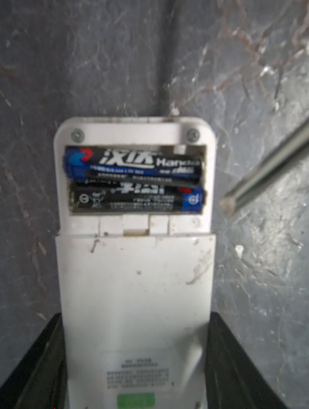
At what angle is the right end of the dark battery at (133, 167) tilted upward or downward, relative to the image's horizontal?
6 deg downward
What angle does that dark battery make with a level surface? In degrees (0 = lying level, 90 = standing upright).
7 deg
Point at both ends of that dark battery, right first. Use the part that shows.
(202, 174) and (64, 160)
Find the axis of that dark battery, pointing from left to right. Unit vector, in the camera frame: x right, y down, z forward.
(0.99, 0.09, 0.11)
